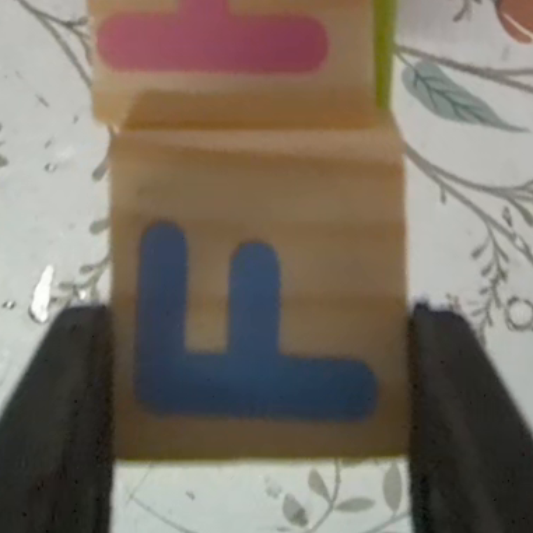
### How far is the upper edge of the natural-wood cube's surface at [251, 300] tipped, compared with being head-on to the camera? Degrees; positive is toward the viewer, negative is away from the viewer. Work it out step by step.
Normal (right, down, forward): (-0.02, 0.28, -0.96)
Result: 18

